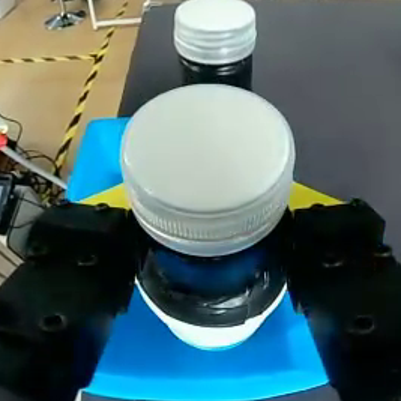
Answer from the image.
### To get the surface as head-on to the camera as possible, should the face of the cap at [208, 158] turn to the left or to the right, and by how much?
turn it right by 2 degrees

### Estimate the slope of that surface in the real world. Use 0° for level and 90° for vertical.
9 degrees

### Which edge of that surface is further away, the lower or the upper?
upper

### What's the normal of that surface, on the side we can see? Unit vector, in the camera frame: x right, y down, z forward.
(-0.06, -0.38, -0.92)

